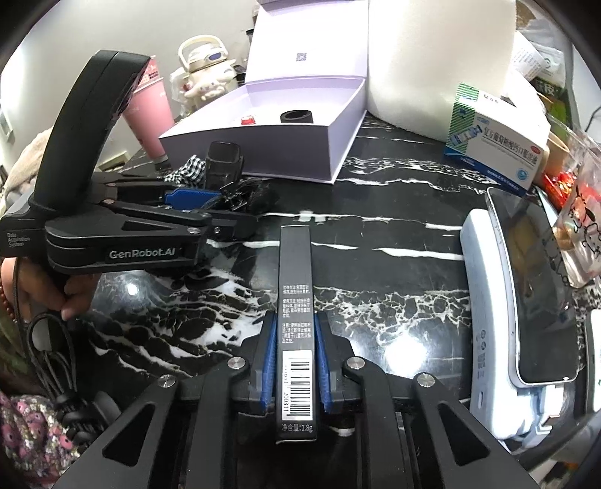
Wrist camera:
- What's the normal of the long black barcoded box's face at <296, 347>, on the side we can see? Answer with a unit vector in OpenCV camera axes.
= x=-0.04, y=-0.64, z=-0.77
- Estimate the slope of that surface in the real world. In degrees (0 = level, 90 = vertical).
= 5 deg
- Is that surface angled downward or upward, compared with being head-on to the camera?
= up
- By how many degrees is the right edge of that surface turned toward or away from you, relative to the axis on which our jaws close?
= toward by 3 deg
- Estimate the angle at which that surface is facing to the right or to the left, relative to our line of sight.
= left by 3 deg
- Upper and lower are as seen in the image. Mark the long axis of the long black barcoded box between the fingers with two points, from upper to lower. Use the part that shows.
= <296, 226> and <297, 441>
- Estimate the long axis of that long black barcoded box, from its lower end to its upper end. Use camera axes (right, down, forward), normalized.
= x=-0.02, y=-0.77, z=0.64
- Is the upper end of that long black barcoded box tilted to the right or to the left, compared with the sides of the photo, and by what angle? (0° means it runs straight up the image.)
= 0 deg
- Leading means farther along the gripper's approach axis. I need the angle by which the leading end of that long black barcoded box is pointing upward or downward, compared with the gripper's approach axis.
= up by 39 deg
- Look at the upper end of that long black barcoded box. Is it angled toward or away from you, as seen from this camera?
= away
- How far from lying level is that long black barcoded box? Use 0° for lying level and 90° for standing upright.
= 1 deg
